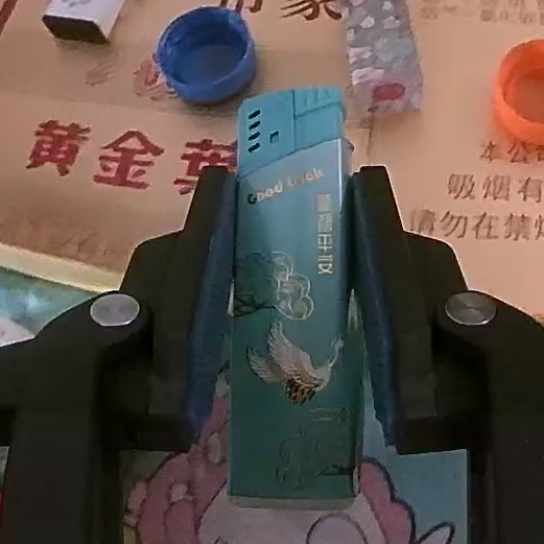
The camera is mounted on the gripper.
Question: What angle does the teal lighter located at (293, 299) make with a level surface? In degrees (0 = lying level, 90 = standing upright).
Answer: 8°

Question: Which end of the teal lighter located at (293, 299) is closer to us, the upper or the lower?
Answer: lower

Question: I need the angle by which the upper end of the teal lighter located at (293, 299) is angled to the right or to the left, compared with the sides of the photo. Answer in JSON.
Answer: {"direction": "none", "degrees": 0}

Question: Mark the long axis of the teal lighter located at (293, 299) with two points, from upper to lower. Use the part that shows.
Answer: (292, 88) and (295, 506)

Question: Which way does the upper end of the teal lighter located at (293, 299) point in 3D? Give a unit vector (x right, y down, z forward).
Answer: [0.01, -0.98, 0.20]

